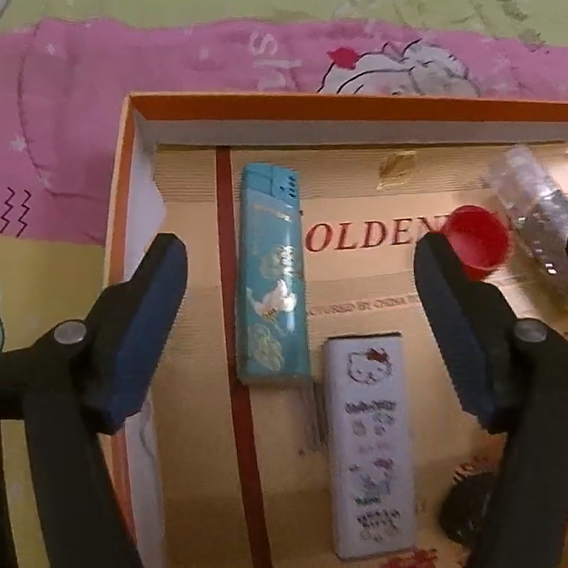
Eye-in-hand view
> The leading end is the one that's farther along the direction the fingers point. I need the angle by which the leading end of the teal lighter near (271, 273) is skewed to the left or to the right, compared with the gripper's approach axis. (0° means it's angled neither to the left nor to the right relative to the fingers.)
left by 2 deg
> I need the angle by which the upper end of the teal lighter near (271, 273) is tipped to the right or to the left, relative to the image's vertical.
0 deg
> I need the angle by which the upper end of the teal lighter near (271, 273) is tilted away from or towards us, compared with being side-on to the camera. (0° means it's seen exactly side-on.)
away by 22 deg
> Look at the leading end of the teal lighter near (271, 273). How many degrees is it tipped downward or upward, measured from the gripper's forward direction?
up by 35 deg
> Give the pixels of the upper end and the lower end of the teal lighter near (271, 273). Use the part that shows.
(272, 163) and (271, 383)
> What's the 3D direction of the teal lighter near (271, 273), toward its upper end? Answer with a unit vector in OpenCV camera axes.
[-0.01, -0.94, 0.34]
